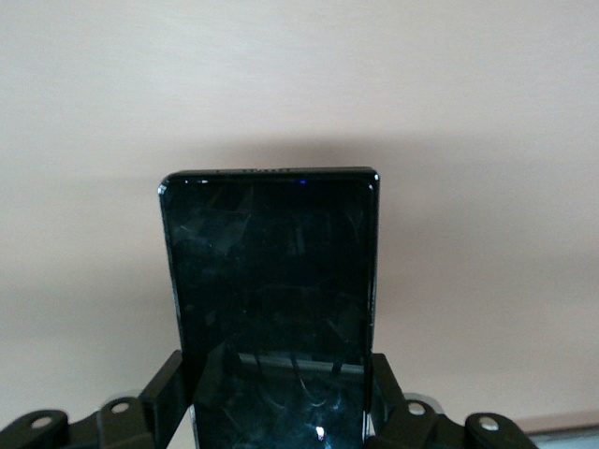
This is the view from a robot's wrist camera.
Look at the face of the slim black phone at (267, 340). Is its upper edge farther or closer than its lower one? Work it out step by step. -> Normal (right, down, forward): x=-0.11, y=0.25, z=-0.96
Result: closer
